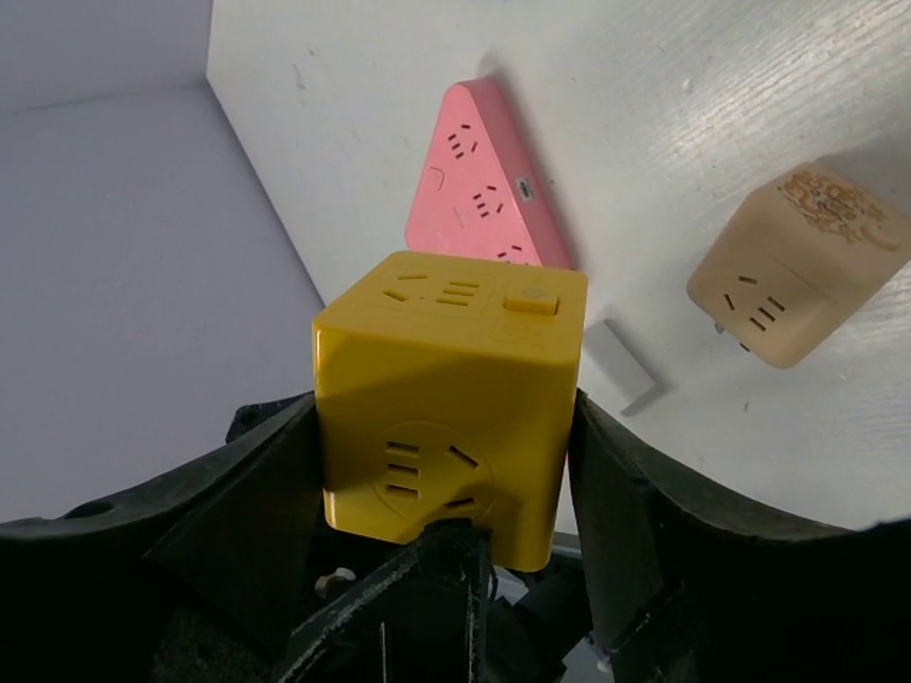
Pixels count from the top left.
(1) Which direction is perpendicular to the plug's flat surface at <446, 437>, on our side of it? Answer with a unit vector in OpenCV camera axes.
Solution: [-0.23, 0.41, -0.88]
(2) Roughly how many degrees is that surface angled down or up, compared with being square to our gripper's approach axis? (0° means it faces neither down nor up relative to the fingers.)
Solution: 26 degrees up
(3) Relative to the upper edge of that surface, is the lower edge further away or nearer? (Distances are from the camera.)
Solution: further away
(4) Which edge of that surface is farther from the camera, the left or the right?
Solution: left
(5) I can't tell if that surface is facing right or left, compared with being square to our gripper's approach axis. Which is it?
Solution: left
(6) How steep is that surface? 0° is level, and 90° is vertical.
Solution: 39 degrees
